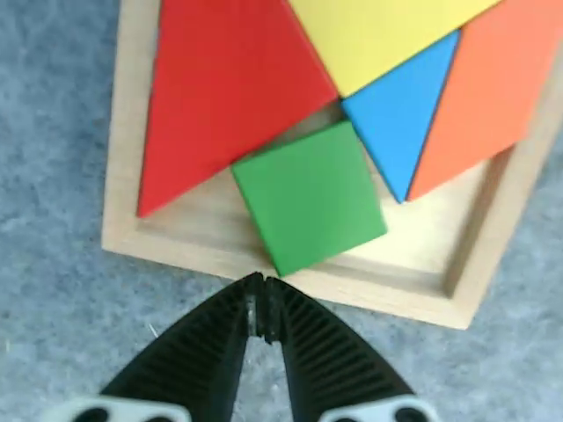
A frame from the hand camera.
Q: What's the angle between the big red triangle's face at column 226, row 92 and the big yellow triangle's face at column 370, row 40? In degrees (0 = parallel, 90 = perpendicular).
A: 2 degrees.
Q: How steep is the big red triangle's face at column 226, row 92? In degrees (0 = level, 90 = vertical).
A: 1 degree.
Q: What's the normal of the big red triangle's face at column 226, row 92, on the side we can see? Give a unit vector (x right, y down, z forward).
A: x=-0.06, y=0.32, z=-0.95
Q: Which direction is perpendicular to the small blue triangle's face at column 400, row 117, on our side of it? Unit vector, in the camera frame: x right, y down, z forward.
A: x=-0.03, y=0.31, z=-0.95
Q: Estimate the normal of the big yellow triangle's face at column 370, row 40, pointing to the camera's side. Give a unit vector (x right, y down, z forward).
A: x=-0.03, y=0.29, z=-0.96
